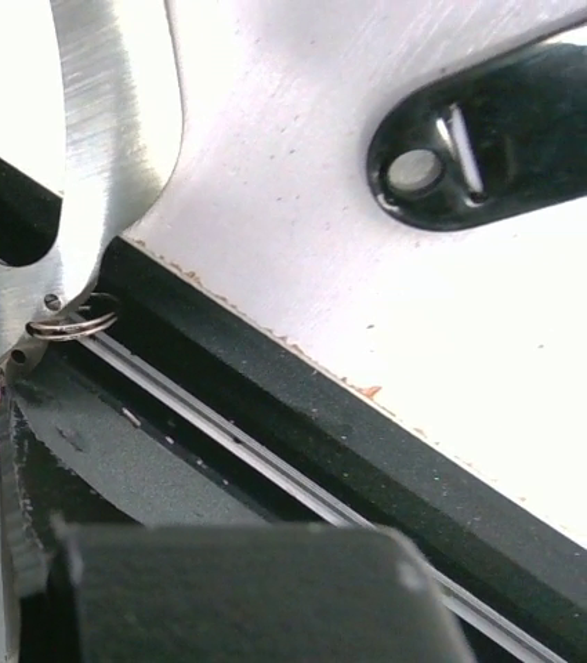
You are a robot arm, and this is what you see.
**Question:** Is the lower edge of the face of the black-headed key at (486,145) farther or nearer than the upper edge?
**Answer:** Farther

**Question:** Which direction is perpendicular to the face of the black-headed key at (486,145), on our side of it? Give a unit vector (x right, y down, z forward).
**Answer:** [-0.19, 0.43, -0.88]

